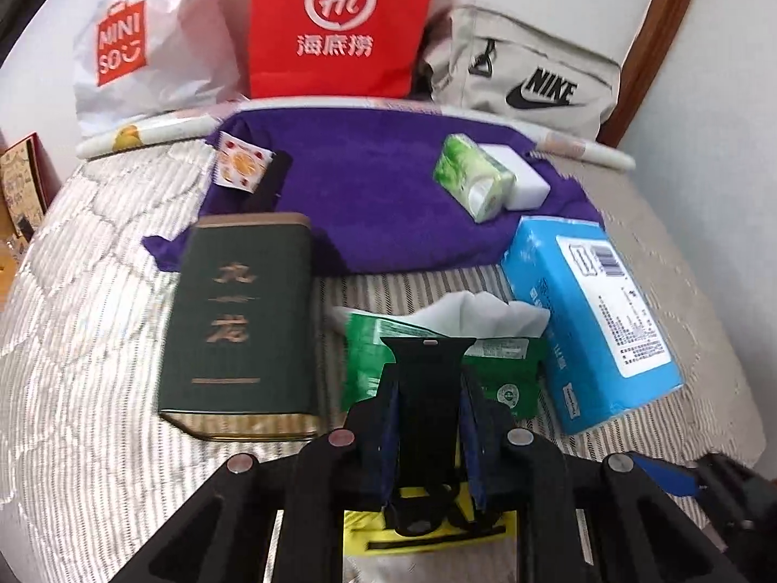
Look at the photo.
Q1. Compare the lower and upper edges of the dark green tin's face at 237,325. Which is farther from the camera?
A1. the upper edge

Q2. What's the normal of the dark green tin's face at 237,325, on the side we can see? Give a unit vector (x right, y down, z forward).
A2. [0.14, -0.58, -0.81]

